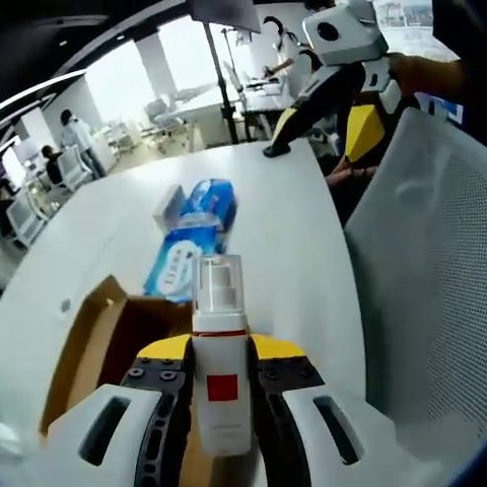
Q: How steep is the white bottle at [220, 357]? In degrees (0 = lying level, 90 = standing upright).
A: 23 degrees
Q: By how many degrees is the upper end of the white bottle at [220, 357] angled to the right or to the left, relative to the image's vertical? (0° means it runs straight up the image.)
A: To the left by 2 degrees
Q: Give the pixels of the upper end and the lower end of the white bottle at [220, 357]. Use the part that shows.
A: [217, 255] and [224, 455]
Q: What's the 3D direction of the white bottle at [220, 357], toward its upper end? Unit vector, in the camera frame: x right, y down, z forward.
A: [-0.07, -0.94, 0.35]
